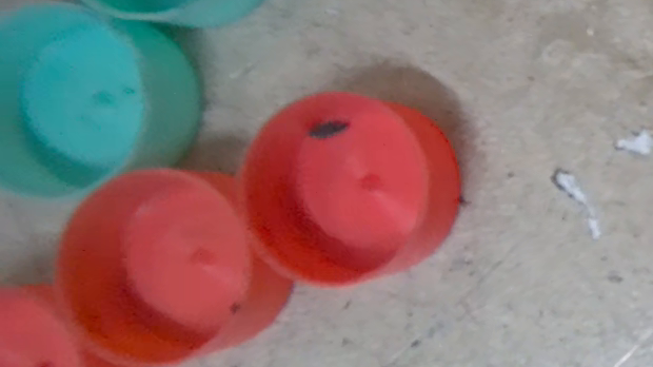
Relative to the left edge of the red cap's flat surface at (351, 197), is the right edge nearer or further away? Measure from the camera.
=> Nearer
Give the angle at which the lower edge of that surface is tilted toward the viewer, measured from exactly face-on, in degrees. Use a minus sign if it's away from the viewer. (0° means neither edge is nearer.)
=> -3
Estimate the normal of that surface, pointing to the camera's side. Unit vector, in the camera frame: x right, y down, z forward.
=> [-0.63, 0.03, -0.77]
